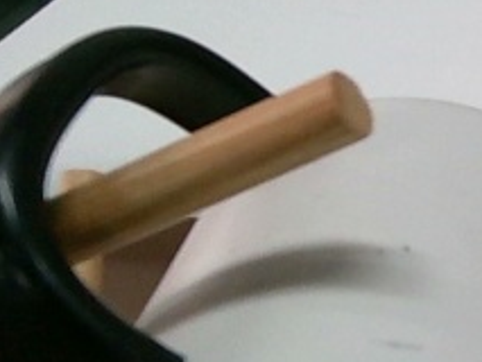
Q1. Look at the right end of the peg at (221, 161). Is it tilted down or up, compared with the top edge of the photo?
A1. up

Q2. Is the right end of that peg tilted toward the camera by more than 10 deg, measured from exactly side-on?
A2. yep

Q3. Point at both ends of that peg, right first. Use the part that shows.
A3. (365, 97) and (53, 236)

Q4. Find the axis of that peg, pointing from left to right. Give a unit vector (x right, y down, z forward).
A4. (0.77, -0.37, -0.52)

